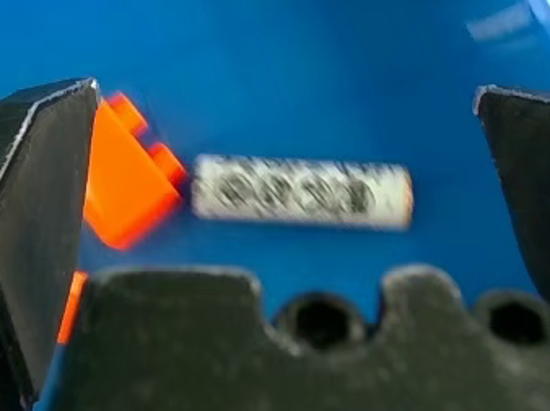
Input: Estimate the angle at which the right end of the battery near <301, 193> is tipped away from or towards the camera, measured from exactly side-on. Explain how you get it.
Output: Ends: right <412, 199>; left <192, 186>
Axis, left to right (right, down, forward): x=1.00, y=0.05, z=0.02
Result: away from the camera by 3°
